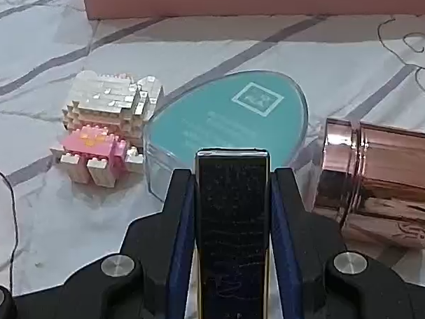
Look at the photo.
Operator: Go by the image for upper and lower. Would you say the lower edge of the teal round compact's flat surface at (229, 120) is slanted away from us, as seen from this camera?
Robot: No.
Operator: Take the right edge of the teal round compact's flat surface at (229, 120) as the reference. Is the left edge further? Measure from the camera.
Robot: No.
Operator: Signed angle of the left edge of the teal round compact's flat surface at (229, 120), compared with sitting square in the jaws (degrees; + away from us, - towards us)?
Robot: -5
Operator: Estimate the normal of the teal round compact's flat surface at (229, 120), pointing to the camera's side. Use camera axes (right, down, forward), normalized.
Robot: x=0.07, y=-0.65, z=-0.75
